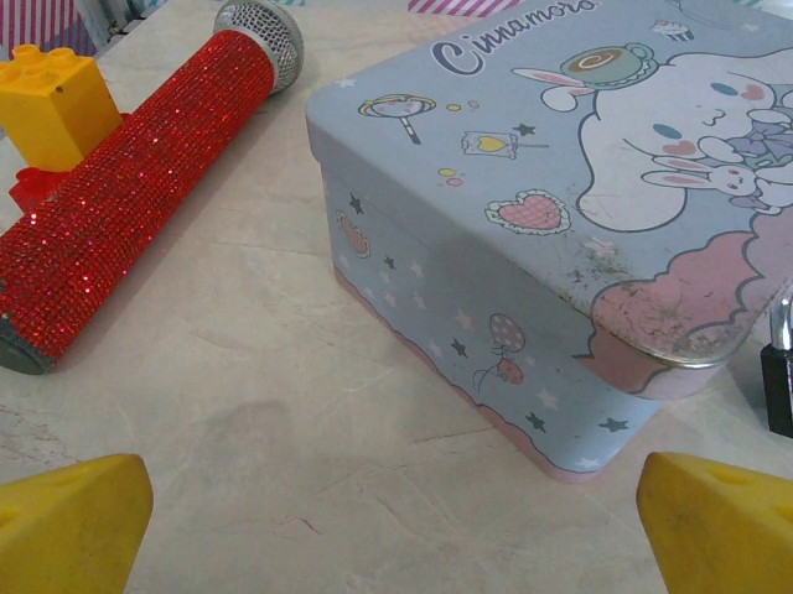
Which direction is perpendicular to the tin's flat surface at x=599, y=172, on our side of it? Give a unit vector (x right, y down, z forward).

(0.02, -0.62, -0.78)

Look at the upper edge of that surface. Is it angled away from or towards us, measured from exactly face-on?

Away.

